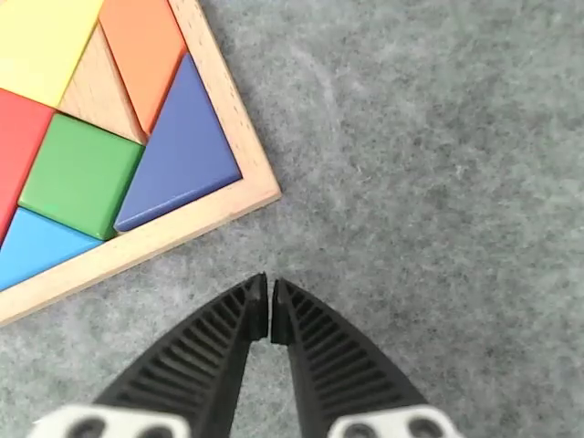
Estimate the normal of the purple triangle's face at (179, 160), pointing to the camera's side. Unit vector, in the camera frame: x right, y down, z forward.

[-0.13, -0.10, -0.99]

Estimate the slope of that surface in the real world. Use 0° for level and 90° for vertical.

2°.

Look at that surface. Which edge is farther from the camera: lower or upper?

The upper edge.

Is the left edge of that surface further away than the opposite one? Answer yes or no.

Yes.

